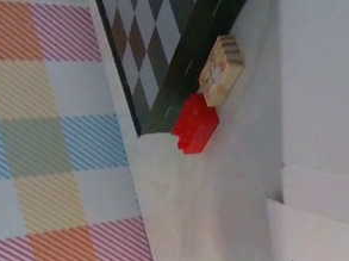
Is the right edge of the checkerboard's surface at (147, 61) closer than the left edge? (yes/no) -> yes
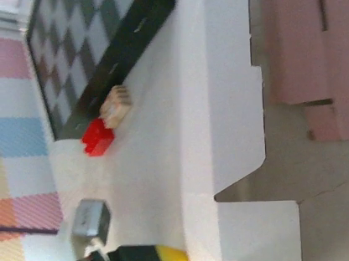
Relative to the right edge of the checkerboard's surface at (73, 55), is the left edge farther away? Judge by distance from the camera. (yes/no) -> yes
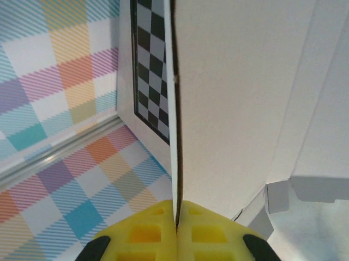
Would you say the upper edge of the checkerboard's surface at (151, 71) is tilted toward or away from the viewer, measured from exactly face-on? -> toward the viewer
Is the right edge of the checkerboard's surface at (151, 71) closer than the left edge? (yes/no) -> yes
